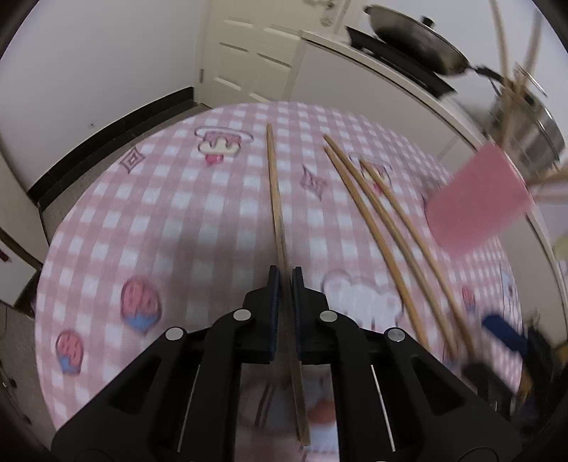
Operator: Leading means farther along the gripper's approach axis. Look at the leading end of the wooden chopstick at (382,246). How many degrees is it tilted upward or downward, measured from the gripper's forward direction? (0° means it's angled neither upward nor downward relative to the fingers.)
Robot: upward by 46 degrees
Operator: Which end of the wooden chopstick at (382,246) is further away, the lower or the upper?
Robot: the upper end
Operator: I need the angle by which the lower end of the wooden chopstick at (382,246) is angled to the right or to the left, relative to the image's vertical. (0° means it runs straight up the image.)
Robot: to the right by 26 degrees
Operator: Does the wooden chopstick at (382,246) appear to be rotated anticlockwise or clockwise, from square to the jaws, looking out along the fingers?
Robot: anticlockwise
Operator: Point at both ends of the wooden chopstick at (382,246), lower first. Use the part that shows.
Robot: (426,351) and (325,146)
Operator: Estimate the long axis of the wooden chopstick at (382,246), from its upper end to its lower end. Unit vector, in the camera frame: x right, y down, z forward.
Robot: (0.32, 0.86, -0.40)
